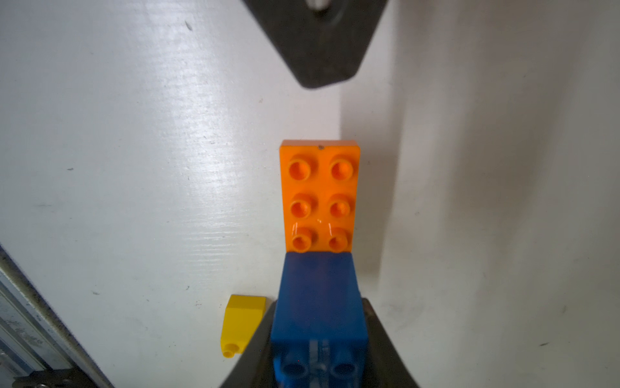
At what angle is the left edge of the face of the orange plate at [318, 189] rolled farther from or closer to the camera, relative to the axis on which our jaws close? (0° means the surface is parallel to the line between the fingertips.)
Closer by 3°.
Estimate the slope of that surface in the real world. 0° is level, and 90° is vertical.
3°.
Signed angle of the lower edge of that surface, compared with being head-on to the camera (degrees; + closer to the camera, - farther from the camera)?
-24
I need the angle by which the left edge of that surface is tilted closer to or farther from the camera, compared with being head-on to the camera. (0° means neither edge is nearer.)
Closer by 4°.
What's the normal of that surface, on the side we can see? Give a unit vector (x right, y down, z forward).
[0.03, 0.42, -0.91]
